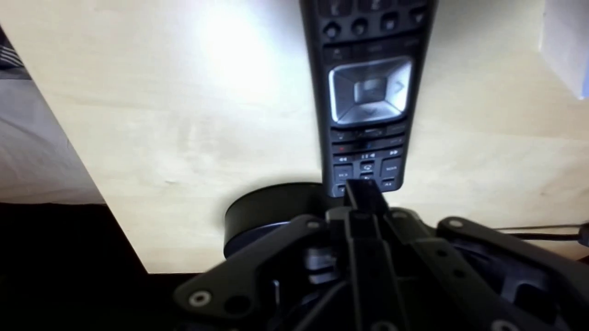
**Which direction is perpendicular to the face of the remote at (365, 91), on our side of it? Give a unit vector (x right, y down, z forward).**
[0.06, 0.82, -0.57]

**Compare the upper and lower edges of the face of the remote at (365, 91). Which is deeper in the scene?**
lower

